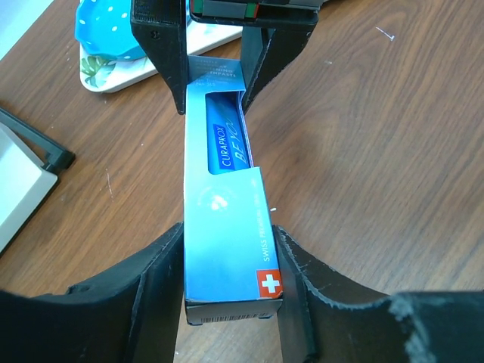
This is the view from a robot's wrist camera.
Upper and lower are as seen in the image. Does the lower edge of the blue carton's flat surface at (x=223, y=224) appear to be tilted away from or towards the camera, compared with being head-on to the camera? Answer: Towards
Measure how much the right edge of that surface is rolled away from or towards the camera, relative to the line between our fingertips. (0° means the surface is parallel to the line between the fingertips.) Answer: 6° away
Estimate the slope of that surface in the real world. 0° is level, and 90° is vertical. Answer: 28°
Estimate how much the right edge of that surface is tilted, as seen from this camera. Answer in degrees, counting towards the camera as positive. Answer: -3
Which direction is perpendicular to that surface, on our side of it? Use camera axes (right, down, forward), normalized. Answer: (0.10, -0.57, -0.81)
